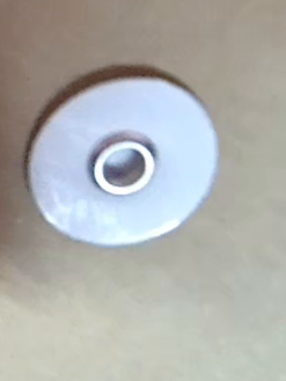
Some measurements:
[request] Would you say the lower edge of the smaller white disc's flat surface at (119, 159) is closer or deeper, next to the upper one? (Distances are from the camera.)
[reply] deeper
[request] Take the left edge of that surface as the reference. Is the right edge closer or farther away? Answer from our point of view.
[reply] farther away
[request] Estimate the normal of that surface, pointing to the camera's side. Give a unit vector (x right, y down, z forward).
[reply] (0.48, 0.55, -0.68)
